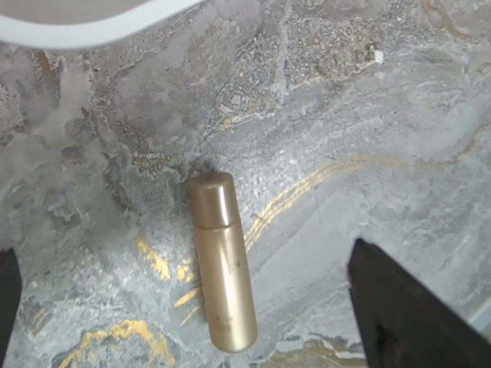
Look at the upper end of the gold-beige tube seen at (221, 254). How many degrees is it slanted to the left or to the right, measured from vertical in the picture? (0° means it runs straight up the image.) 8 degrees to the left
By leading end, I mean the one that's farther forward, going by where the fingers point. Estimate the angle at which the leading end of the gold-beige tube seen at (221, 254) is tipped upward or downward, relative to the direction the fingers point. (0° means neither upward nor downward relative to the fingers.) 62 degrees upward
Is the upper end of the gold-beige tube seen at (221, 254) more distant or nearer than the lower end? Nearer
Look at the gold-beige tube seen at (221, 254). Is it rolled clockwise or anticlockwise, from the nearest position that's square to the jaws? Anticlockwise
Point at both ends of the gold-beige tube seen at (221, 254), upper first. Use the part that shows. (210, 174) and (235, 352)
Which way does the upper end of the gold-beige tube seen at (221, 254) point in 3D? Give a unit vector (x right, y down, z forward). [-0.13, -0.94, -0.30]
